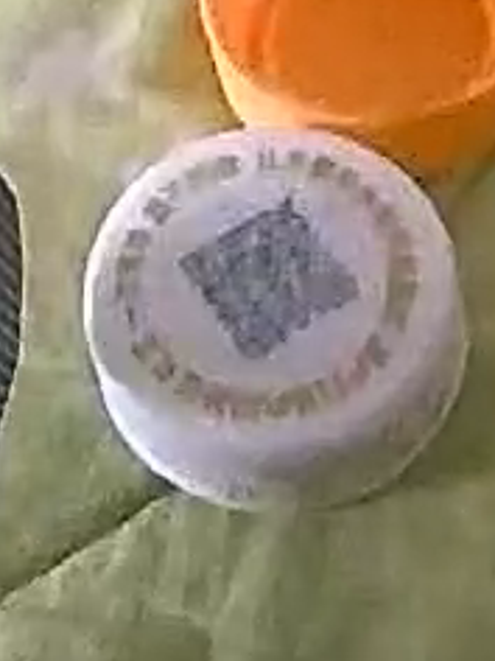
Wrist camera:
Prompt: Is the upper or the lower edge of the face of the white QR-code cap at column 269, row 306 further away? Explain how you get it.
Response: Normal (right, down, forward): (-0.10, -0.37, -0.92)
Result: upper

